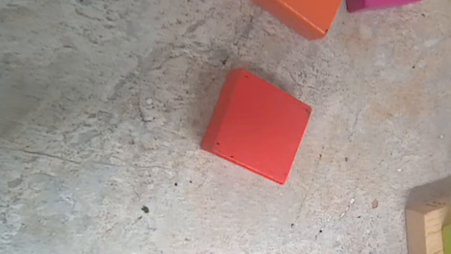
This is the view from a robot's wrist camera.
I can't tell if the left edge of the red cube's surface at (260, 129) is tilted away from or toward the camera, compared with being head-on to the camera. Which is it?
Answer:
toward
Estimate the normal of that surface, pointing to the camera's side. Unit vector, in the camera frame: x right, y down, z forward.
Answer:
x=0.28, y=0.04, z=-0.96
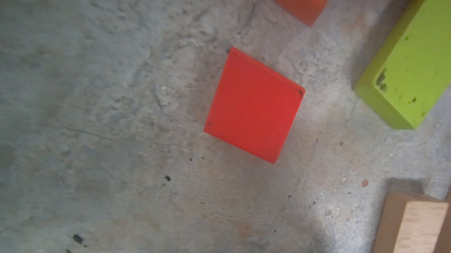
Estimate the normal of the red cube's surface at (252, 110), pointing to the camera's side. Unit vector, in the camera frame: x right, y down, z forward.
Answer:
x=-0.09, y=0.00, z=-1.00
